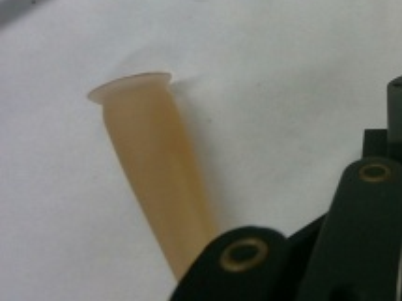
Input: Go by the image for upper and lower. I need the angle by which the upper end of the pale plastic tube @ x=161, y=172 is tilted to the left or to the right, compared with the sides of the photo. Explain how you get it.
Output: Ends: upper x=122, y=78; lower x=201, y=266
Result: 23 deg to the left.
